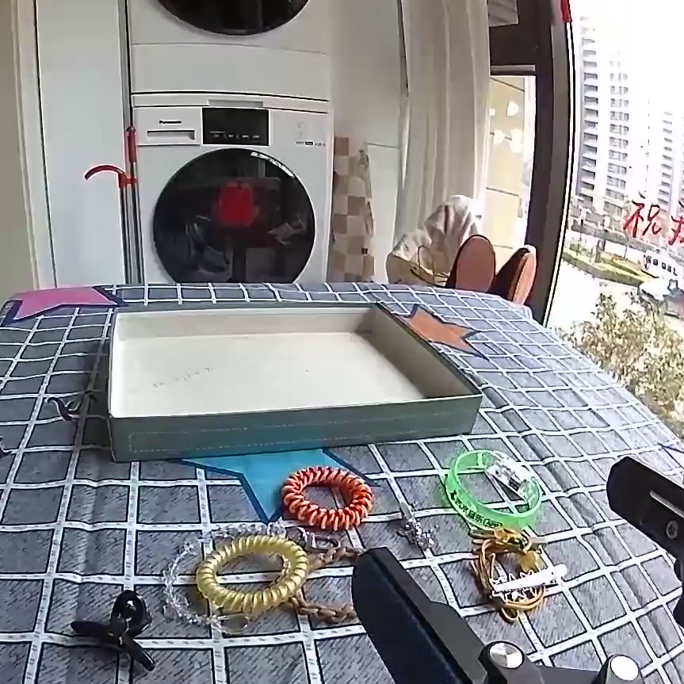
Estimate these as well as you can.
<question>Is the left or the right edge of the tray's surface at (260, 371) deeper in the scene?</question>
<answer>Right</answer>
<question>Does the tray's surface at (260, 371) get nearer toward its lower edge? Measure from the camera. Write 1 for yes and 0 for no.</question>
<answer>1</answer>
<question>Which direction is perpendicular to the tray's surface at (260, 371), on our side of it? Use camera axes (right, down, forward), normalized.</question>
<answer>[0.14, -0.91, -0.38]</answer>
